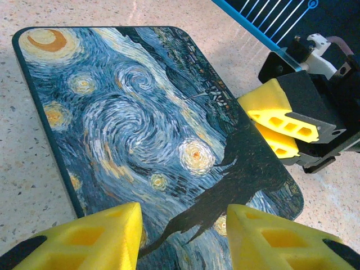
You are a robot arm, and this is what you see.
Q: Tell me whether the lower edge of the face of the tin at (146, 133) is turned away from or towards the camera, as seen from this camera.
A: towards the camera
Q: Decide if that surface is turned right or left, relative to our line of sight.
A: right
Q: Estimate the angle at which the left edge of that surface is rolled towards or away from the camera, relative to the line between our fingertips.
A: 22 degrees towards the camera
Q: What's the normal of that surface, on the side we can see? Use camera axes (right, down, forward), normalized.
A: (0.36, -0.49, -0.79)
